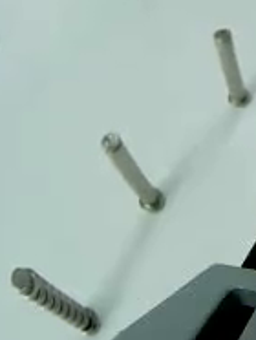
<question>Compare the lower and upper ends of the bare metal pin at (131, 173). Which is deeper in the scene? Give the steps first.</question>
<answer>Ends: upper (106, 134); lower (159, 209)
Axis, lower to upper (right, down, forward): (-0.41, -0.57, -0.71)
Result: lower</answer>
